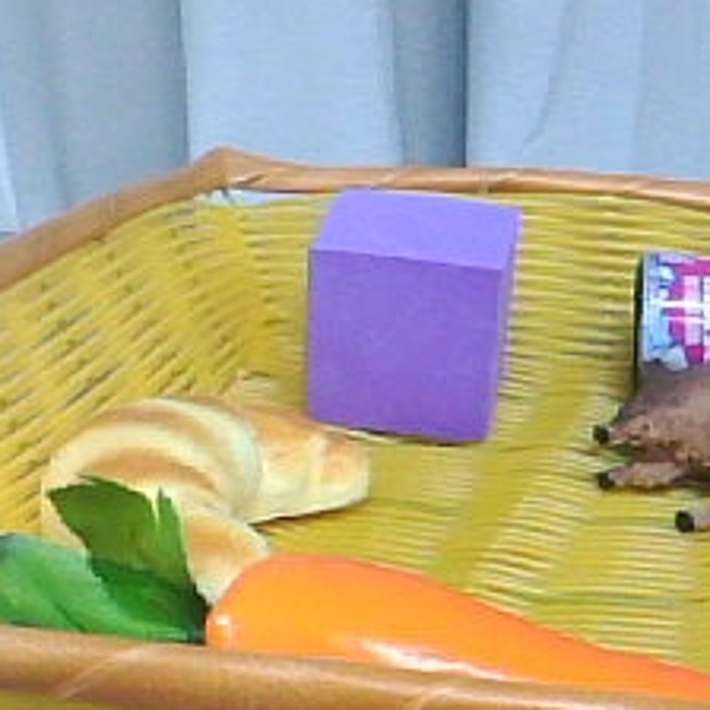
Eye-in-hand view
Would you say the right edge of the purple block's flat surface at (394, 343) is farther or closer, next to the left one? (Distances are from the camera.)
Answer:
Closer
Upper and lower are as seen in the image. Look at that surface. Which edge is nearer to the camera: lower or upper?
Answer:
Upper
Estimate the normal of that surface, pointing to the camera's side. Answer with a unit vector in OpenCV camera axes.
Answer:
[-0.18, 0.39, -0.90]
